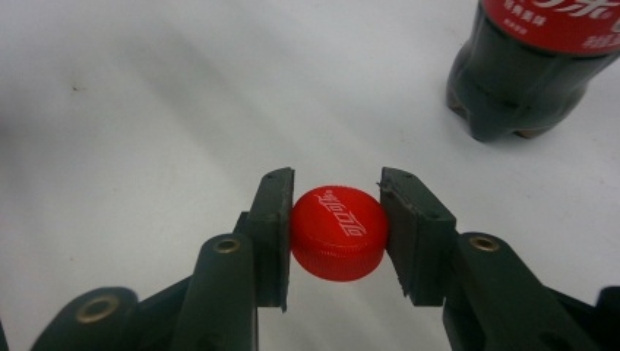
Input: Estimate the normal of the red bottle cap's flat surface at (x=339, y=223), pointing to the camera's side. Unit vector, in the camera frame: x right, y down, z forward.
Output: [0.05, -0.69, -0.72]
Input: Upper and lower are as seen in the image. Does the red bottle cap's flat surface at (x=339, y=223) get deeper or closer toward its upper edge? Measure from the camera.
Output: deeper
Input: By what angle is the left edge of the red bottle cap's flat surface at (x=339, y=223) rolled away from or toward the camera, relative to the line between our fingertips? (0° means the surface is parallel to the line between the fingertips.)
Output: toward the camera by 3°
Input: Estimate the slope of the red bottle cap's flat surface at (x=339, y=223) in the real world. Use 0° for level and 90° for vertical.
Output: 16°
